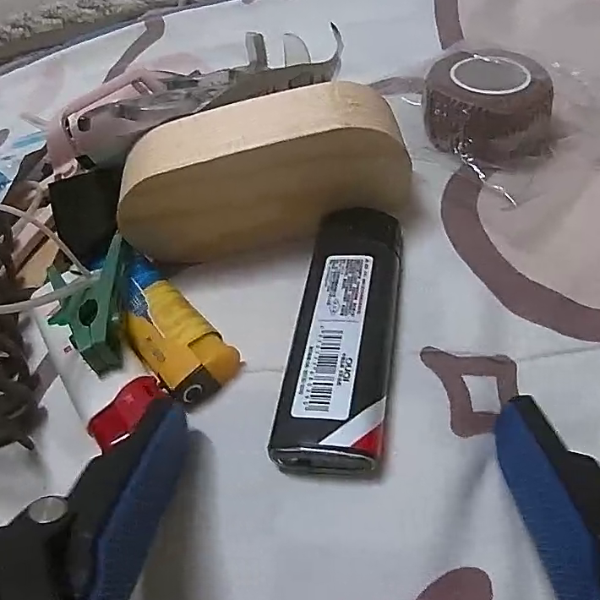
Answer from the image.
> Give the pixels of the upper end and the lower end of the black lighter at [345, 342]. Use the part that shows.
[363, 208] and [325, 477]
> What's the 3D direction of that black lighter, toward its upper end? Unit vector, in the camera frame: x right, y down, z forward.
[0.17, -0.77, 0.62]
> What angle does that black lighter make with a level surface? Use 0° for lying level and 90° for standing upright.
0 degrees.
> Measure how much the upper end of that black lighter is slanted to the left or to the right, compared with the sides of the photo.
To the right by 8 degrees.
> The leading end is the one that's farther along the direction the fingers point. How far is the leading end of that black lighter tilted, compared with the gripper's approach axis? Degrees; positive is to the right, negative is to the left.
8
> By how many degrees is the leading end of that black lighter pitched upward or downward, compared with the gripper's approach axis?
Upward by 32 degrees.
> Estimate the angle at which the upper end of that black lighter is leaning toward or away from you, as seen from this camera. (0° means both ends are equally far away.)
Away from me by 37 degrees.
